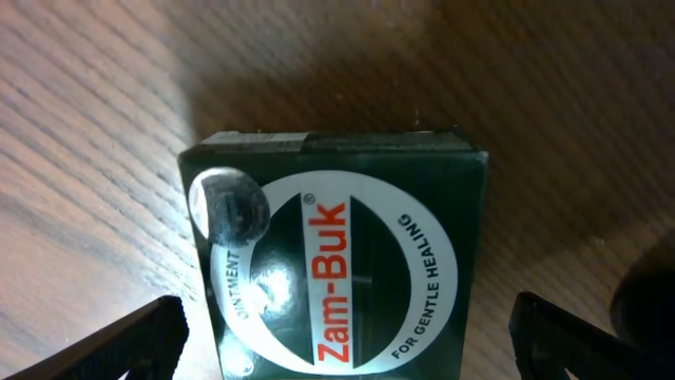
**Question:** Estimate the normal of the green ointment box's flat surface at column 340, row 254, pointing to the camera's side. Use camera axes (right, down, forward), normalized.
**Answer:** x=-0.04, y=0.36, z=-0.93

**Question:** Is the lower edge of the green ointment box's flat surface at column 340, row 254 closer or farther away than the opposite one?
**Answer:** Farther away.

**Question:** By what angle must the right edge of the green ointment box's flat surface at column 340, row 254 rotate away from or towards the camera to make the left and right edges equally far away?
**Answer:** Turn it away from the camera by 2°.

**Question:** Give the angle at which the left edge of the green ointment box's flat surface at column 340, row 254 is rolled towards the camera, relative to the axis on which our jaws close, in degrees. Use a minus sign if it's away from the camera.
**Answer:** -2

